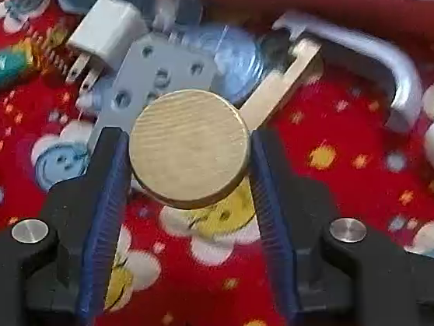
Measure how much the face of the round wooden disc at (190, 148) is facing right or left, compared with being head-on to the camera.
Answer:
6° left
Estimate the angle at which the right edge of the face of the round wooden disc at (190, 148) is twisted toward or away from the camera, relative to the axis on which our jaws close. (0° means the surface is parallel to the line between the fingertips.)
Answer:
6° toward the camera
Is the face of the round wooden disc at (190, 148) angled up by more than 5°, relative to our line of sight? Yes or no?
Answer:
yes
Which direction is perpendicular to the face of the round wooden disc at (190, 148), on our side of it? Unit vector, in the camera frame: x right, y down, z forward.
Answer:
x=-0.05, y=-0.28, z=-0.96
